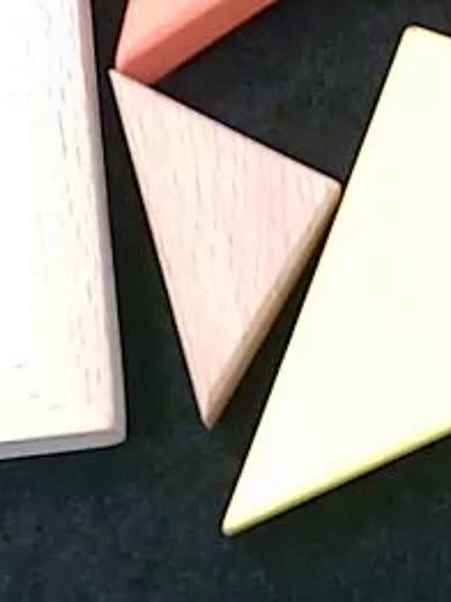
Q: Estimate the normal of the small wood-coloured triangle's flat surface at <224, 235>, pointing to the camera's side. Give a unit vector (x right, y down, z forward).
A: (-0.05, -0.28, -0.96)
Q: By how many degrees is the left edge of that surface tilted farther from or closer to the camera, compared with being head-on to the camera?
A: Farther from the camera by 3°
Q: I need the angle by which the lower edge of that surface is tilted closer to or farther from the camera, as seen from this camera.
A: Closer to the camera by 20°
